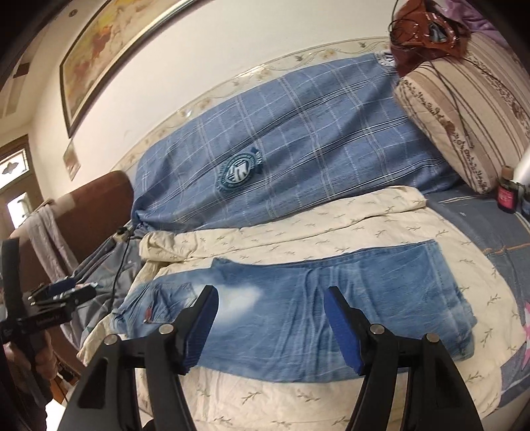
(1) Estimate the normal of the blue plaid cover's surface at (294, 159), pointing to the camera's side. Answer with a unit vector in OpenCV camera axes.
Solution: (-0.37, 0.02, -0.93)
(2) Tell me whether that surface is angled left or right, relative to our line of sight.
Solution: Left
